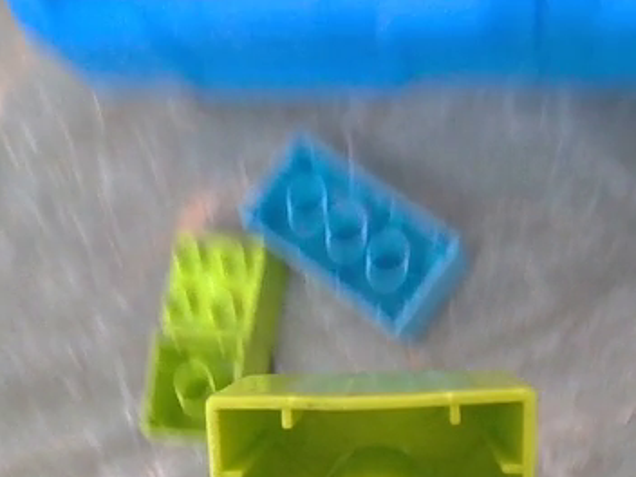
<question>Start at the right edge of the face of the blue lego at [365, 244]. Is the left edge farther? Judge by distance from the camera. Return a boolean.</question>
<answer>true</answer>
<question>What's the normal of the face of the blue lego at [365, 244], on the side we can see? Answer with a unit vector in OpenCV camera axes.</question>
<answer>(-0.40, -0.25, -0.88)</answer>
